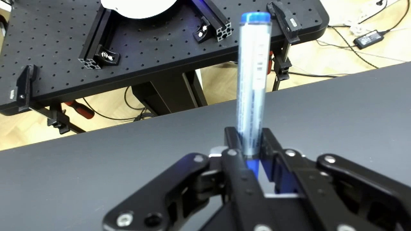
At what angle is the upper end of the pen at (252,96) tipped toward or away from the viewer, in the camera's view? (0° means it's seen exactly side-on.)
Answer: Toward by 17°.
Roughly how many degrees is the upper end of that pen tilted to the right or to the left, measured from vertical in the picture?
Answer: Right by 2°.
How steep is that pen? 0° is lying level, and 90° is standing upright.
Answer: 44°.
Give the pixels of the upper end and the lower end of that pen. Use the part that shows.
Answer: (255,11) and (249,176)
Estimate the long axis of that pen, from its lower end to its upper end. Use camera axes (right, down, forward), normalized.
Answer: (-0.03, -0.94, -0.34)
